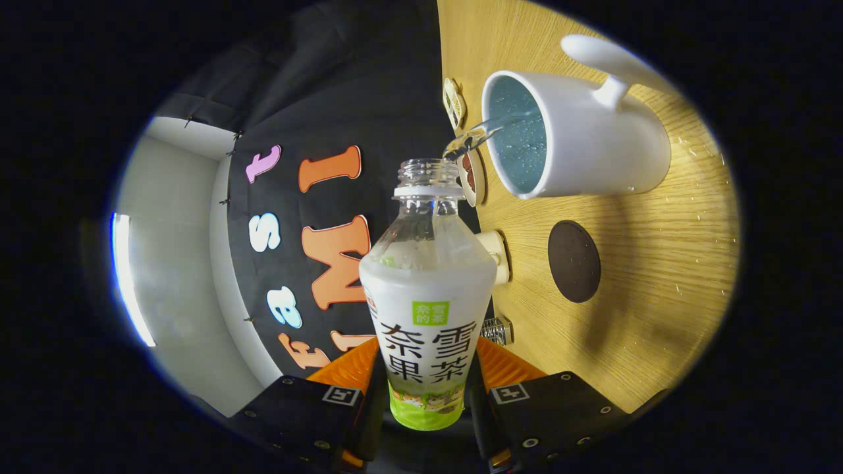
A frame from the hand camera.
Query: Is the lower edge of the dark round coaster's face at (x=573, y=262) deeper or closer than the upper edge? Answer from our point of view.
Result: Deeper.
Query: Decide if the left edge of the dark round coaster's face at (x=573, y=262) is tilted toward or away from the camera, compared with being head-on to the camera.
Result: Away from the camera.
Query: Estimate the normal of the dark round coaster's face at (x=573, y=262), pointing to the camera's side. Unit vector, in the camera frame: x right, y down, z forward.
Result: x=-0.99, y=0.14, z=0.05
